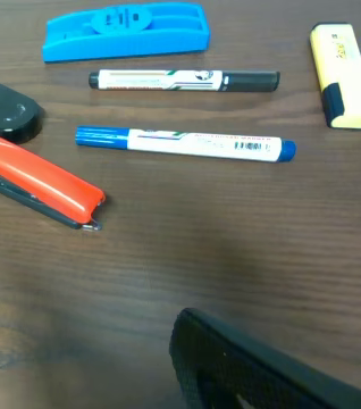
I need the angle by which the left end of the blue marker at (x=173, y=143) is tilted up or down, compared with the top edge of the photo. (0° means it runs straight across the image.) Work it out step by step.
Ends: left (x=75, y=135); right (x=295, y=152)
Result: 5° up.
